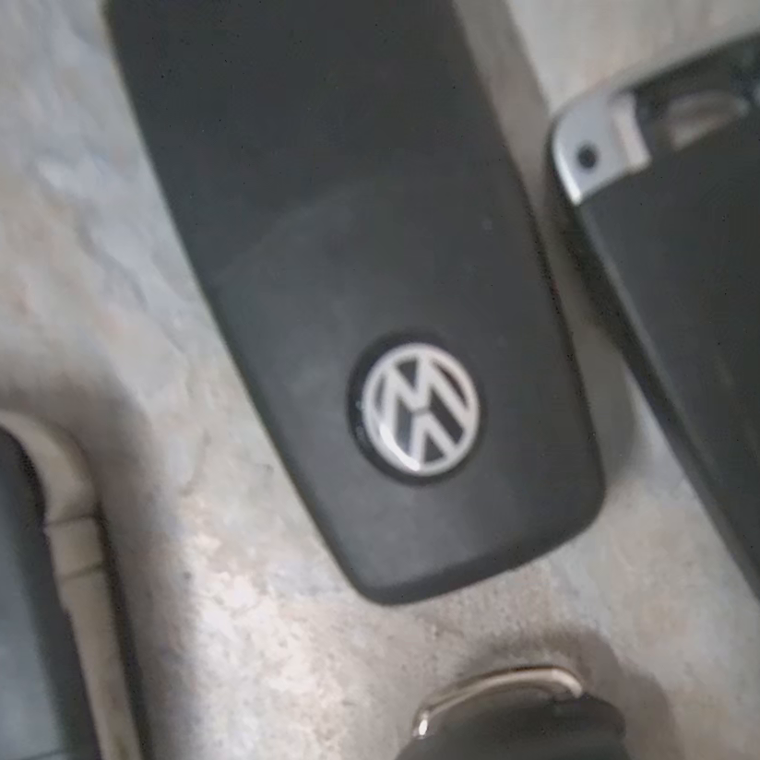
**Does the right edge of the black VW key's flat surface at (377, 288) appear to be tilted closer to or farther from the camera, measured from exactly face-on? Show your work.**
Normal (right, down, forward): [-0.18, -0.08, -0.98]
Result: closer

